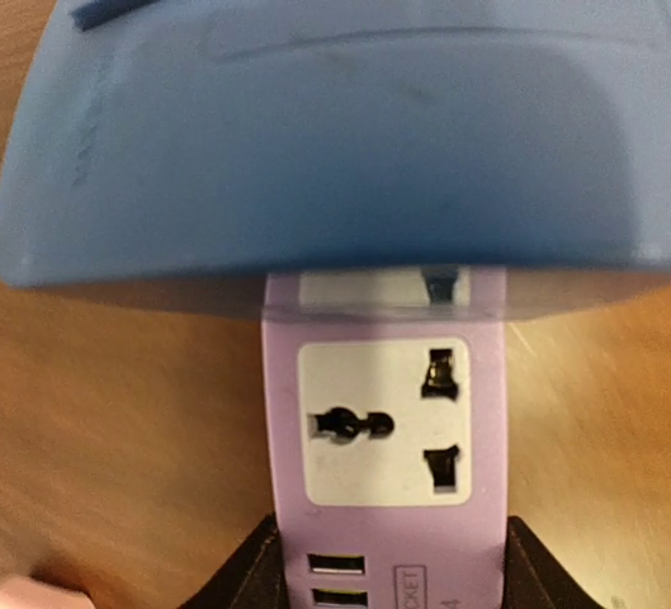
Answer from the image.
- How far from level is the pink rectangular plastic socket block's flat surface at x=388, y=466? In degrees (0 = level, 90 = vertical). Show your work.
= Normal (right, down, forward): (-0.18, -0.07, -0.98)
Up: (-0.16, -0.07, -0.99)
Result: 1°
